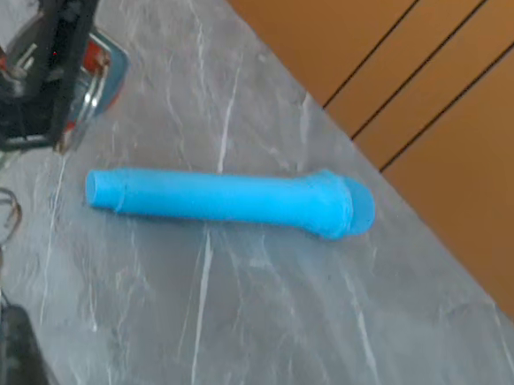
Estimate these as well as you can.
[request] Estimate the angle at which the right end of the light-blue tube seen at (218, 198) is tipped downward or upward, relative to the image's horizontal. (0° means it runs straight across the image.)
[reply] Down by 4 deg
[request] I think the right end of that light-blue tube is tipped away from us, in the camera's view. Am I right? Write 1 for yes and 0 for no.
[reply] 1
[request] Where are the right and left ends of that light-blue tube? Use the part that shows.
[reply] (373, 207) and (86, 189)
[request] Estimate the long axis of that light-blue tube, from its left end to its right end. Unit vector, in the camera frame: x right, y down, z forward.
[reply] [0.83, 0.00, 0.56]
